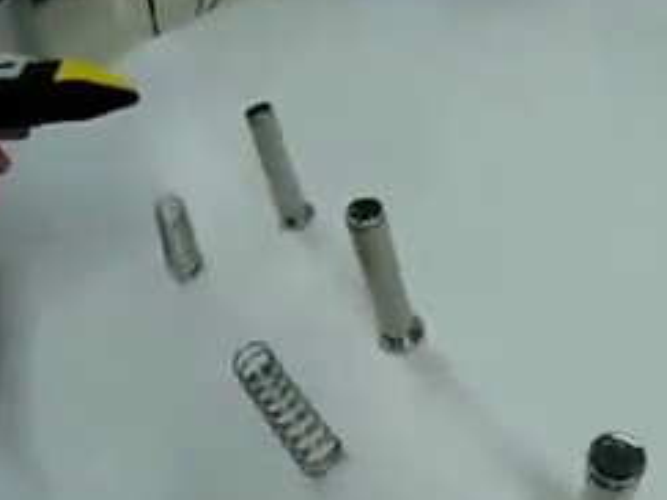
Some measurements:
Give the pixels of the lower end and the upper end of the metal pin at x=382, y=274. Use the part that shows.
x=406, y=350 and x=360, y=198

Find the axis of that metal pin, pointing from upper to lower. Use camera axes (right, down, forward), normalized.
[0.27, 0.71, 0.65]

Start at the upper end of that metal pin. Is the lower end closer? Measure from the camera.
No

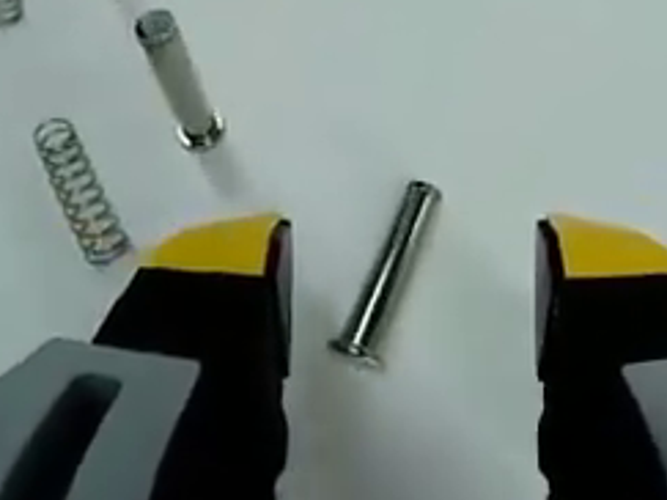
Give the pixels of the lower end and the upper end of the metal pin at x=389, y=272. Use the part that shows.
x=350, y=359 and x=426, y=182

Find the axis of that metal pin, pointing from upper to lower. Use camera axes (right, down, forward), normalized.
[-0.41, 0.88, -0.23]

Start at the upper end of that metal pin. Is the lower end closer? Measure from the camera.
Yes

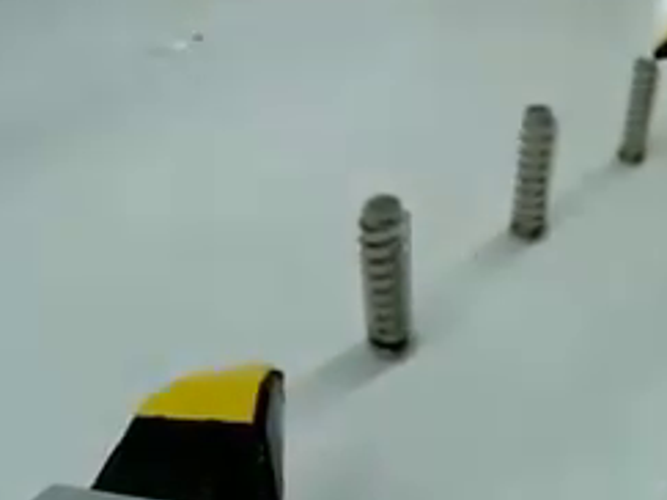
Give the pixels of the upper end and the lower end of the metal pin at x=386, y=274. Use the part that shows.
x=383, y=196 and x=390, y=353

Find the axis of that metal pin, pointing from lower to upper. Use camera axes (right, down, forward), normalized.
[-0.07, -0.80, -0.59]

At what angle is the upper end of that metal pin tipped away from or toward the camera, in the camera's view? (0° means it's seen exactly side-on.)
40 degrees toward

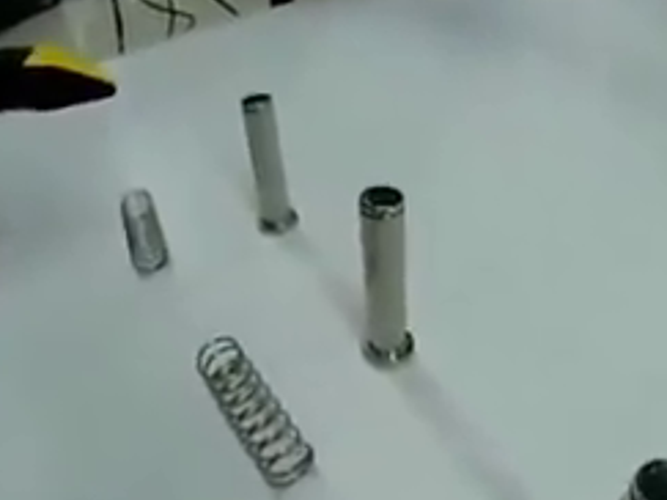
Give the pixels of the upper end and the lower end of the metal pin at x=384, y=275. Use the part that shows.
x=380, y=187 and x=389, y=364

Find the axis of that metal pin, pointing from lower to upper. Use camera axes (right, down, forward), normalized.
[-0.11, -0.78, -0.61]

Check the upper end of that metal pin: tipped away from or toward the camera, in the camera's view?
Toward

